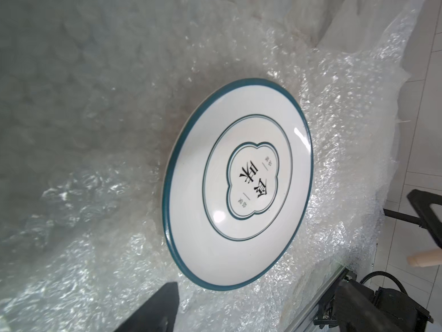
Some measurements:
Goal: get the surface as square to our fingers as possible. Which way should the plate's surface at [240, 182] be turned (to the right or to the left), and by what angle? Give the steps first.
Normal (right, down, forward): (0.53, 0.18, -0.83)
Fingers: (0.18, -0.42, 0.89)
Result: Turn it left by 44°
